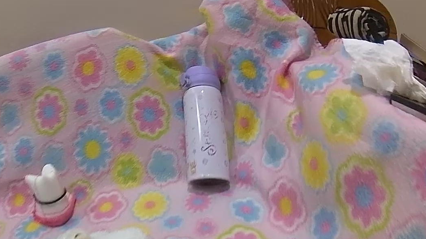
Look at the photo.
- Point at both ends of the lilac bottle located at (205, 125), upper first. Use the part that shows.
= (200, 65) and (209, 185)
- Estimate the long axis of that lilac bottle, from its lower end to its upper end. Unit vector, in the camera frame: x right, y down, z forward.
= (-0.06, -0.90, 0.43)
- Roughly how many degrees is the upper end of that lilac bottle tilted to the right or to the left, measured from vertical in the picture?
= 4° left
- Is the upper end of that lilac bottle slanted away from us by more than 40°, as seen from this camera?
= No
